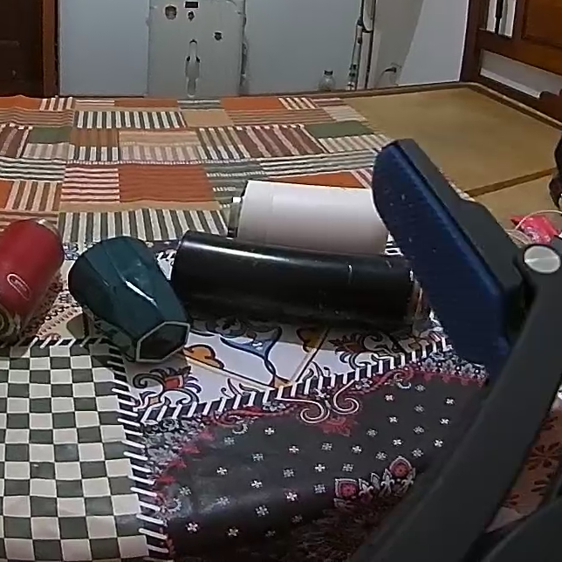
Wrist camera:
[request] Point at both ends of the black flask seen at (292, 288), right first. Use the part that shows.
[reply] (417, 296) and (168, 269)
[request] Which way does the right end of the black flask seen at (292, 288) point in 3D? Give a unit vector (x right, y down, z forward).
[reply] [0.99, 0.15, -0.06]
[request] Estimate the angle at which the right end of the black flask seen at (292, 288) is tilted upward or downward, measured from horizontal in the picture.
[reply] 6° down
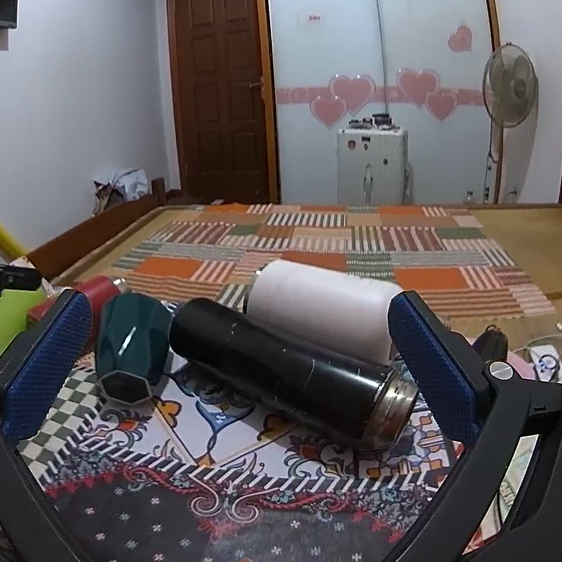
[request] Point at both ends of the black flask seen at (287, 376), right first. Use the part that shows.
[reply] (405, 425) and (174, 315)
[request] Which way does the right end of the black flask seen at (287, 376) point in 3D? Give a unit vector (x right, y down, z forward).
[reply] [0.80, 0.27, -0.53]
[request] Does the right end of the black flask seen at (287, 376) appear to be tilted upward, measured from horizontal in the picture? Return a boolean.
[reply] false
